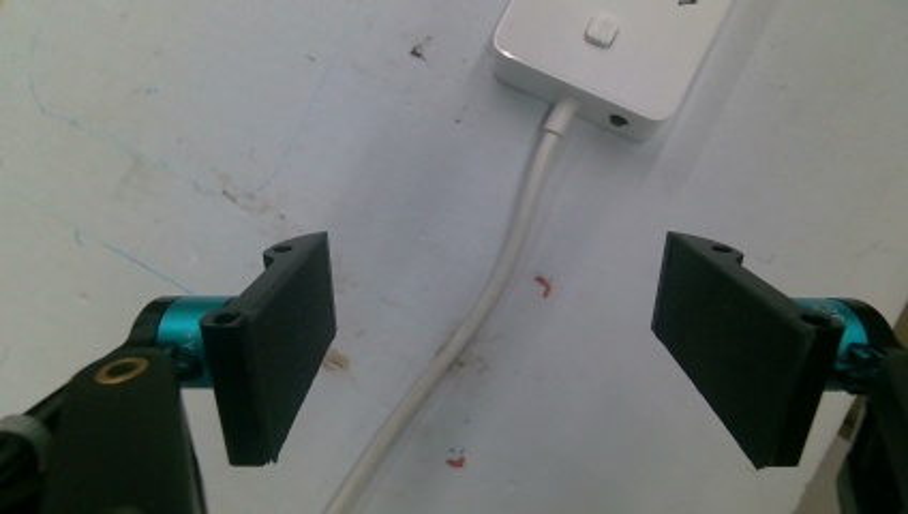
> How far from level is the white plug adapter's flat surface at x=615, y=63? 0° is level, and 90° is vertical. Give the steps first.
Normal (right, down, forward): x=-0.11, y=-0.05, z=-0.99
Up: x=-0.13, y=-0.05, z=-0.99
Result: 1 deg.
